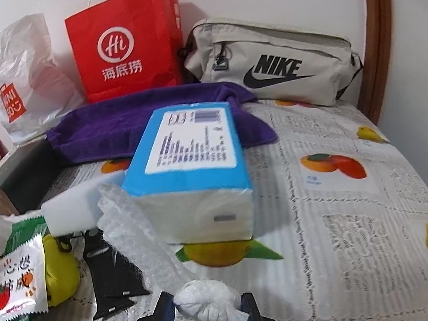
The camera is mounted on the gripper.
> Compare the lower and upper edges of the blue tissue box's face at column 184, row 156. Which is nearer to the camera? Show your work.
Normal (right, down, forward): x=-0.05, y=-0.82, z=-0.57
Result: lower
